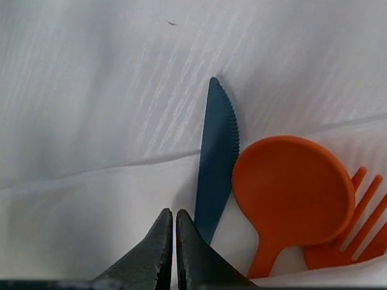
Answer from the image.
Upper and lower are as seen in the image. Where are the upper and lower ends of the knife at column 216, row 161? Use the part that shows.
column 225, row 78 and column 207, row 243

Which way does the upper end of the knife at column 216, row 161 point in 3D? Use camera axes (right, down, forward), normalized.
x=0.08, y=-0.97, z=-0.23

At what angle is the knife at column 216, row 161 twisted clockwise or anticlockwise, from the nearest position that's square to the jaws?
clockwise by 5 degrees

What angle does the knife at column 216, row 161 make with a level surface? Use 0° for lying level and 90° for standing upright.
1 degree

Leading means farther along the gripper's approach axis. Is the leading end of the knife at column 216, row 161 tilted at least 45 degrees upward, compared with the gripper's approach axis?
yes

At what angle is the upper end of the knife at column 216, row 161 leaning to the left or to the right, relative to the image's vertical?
to the right by 6 degrees

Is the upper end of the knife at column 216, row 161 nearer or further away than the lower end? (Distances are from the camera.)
nearer

